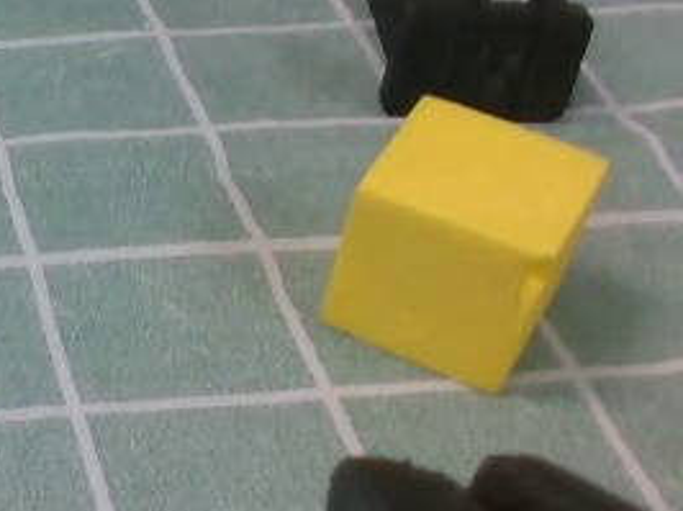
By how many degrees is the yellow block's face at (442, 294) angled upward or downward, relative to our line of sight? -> down by 38 degrees
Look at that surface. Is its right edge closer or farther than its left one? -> closer
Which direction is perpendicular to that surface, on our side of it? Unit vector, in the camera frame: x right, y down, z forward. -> [-0.38, 0.56, -0.74]
